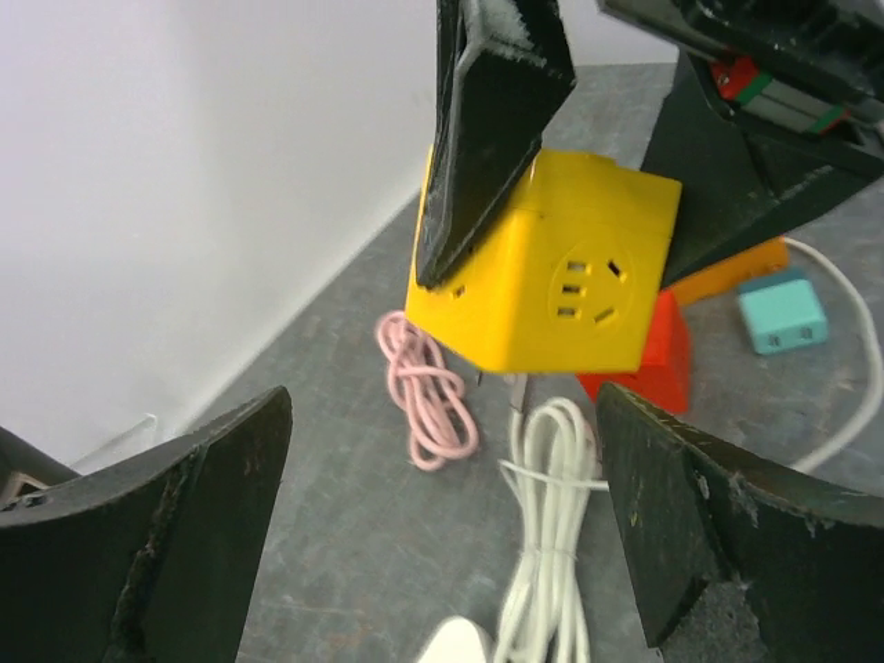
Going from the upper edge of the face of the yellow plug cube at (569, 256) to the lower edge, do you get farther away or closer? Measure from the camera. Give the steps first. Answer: Normal (right, down, forward): x=0.39, y=0.27, z=-0.88
Result: Farther away
